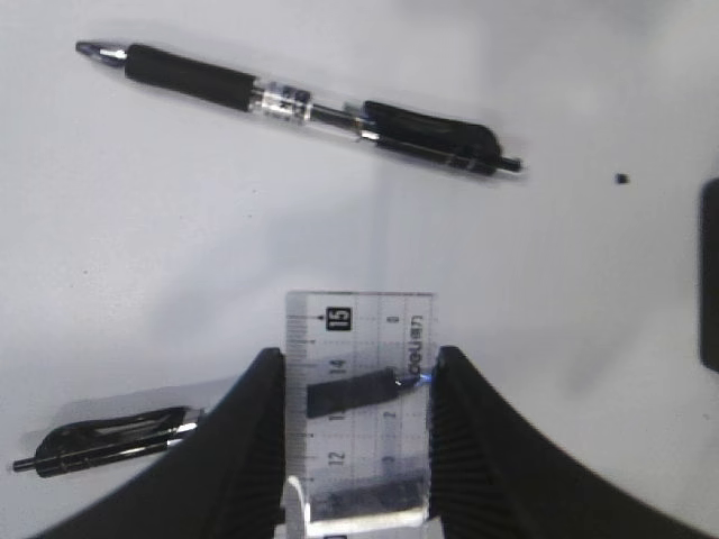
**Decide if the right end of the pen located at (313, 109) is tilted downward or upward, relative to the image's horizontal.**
Down.

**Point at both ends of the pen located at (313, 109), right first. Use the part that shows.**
(523, 162) and (75, 47)

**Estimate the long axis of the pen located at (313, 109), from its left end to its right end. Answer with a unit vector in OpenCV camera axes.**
x=0.97, y=0.21, z=0.14

